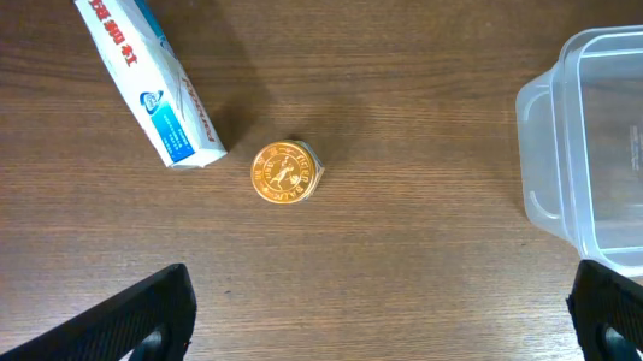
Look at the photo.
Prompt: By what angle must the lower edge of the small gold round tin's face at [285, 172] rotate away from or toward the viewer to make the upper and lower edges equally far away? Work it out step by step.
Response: Normal (right, down, forward): [-0.11, 0.08, -0.99]
Result: turn it toward the viewer by 3 degrees

